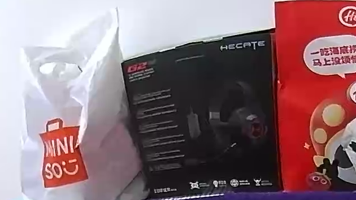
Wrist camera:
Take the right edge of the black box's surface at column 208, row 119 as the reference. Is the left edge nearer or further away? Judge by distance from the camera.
Further away.
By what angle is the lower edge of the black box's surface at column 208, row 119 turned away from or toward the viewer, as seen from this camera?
17 degrees away.
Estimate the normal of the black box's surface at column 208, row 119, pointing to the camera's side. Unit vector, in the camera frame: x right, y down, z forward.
x=-0.40, y=0.22, z=-0.89
